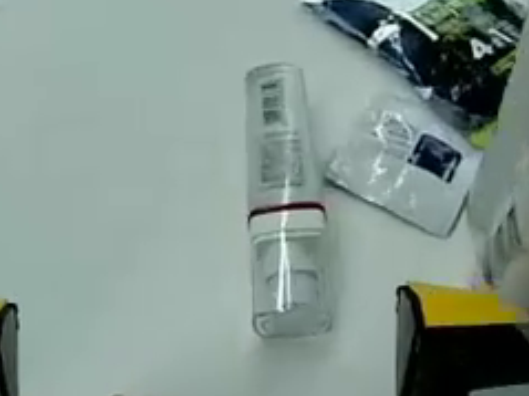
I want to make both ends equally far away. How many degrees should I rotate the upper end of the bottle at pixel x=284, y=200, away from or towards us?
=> turn it 31° towards us
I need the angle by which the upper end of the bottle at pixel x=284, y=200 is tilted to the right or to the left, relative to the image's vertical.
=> 4° to the left
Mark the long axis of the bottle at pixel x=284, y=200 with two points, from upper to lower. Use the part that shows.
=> x=271, y=64 and x=292, y=335
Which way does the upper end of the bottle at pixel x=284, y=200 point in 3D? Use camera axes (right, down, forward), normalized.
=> (-0.05, -0.87, 0.49)
